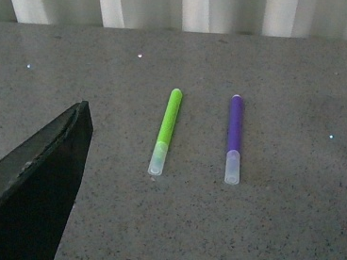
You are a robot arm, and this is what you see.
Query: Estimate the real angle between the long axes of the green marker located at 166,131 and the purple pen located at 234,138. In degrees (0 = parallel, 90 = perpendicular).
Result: 3°.
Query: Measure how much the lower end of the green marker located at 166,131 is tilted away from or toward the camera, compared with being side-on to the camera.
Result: Toward the camera by 42°.
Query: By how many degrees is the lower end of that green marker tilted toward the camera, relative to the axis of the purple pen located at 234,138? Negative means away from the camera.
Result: -3
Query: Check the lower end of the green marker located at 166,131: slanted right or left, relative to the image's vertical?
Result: Left.
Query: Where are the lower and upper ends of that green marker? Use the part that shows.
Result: 153,175 and 178,89
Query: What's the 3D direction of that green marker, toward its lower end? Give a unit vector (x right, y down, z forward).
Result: [-0.19, 0.72, -0.67]
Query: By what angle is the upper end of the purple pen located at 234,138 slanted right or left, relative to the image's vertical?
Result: Right by 4°.
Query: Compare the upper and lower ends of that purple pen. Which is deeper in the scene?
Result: The upper end.
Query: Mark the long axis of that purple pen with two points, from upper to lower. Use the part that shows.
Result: 237,95 and 231,184
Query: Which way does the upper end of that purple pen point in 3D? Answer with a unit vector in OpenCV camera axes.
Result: [0.18, -0.69, 0.71]
